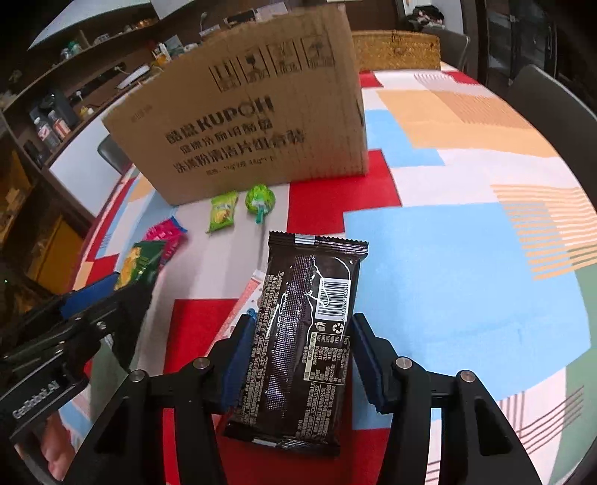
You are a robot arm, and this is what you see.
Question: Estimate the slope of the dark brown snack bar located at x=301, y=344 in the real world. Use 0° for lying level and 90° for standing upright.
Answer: 3°.

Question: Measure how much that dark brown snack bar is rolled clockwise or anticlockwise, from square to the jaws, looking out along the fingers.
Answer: Clockwise by 12°.

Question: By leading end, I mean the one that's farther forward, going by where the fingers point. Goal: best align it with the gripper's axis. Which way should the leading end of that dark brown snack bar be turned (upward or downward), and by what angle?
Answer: Turn it down by 50°.

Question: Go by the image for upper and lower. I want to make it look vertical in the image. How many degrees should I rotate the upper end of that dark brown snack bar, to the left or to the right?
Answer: Turn it left by 10°.

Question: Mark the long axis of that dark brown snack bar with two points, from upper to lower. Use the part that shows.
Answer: x=319, y=233 and x=282, y=451

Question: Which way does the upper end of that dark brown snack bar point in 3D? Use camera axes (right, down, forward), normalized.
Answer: [0.17, -0.87, 0.47]

